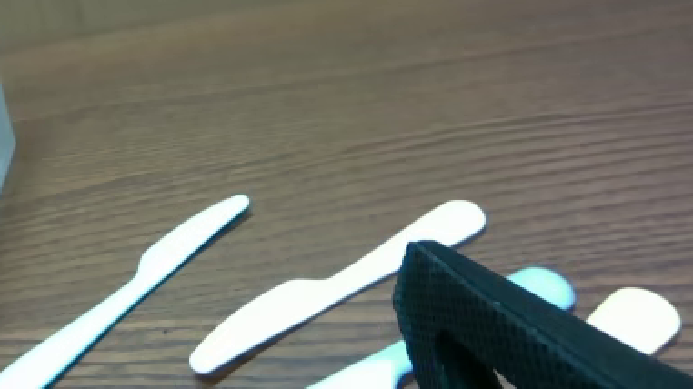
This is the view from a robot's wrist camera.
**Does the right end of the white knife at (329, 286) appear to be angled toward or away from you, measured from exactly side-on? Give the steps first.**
Ends: right (480, 208); left (188, 360)
Axis, left to right (right, down, forward): (0.78, -0.42, 0.46)
Result: Away

